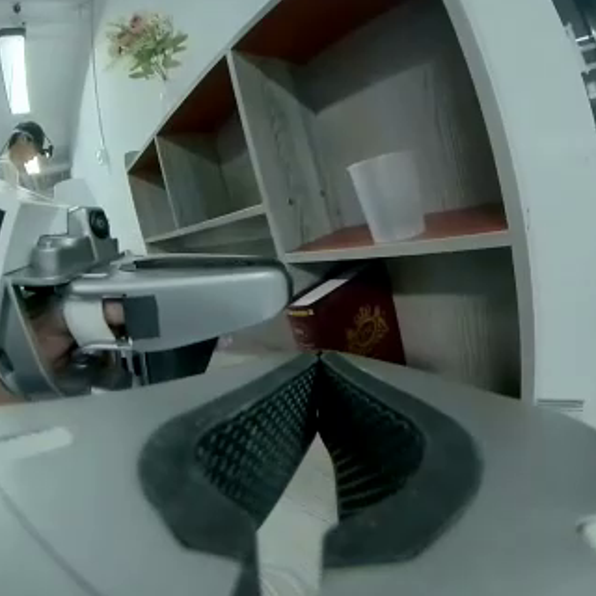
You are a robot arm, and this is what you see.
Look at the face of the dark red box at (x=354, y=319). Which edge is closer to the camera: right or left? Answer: The left edge.
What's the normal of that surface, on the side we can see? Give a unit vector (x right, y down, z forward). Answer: x=0.63, y=0.07, z=-0.77
